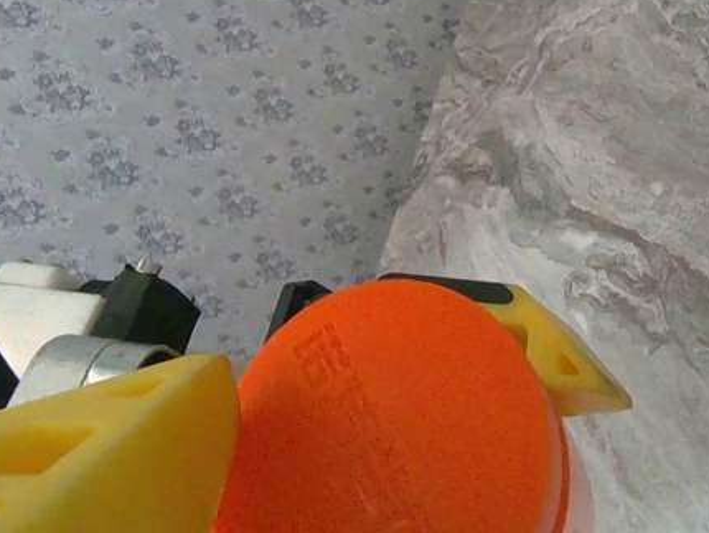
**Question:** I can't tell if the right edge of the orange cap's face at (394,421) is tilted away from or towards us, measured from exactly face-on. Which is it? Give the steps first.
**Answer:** Normal (right, down, forward): [-0.31, -0.33, -0.89]
Result: towards

